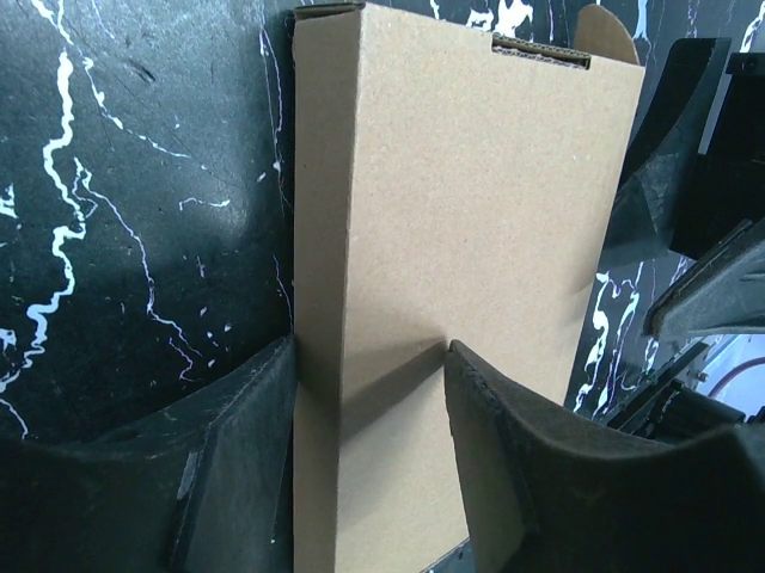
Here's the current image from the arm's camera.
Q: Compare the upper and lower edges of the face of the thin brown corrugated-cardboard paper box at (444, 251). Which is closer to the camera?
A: Upper.
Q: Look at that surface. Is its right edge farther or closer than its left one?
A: Farther.
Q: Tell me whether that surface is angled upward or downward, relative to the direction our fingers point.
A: Up.
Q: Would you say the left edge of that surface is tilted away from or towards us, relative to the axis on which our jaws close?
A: Towards.
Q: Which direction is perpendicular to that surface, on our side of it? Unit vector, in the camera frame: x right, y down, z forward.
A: [0.61, 0.34, -0.72]
